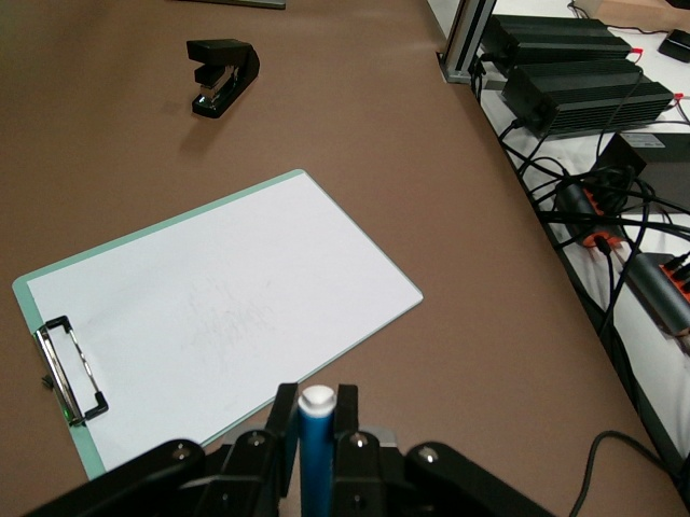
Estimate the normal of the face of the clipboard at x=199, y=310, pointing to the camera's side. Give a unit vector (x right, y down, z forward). (0.14, -0.61, -0.78)
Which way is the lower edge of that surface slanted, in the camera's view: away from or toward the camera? Toward the camera
